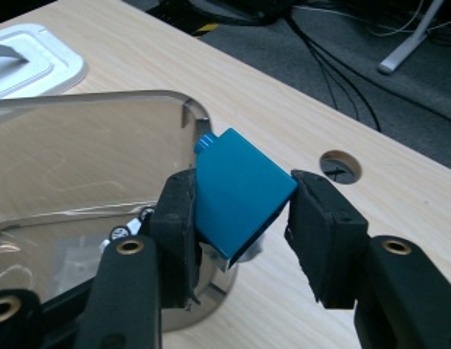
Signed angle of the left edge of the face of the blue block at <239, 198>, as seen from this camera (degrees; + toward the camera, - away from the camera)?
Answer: -4
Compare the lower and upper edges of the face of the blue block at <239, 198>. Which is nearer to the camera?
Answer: The lower edge
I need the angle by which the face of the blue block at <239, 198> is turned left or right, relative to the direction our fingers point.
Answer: 9° left
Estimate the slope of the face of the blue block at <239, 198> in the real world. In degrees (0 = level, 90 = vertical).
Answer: 21°
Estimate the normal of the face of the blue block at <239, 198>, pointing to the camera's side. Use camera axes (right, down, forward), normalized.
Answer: [-0.10, -0.31, -0.95]
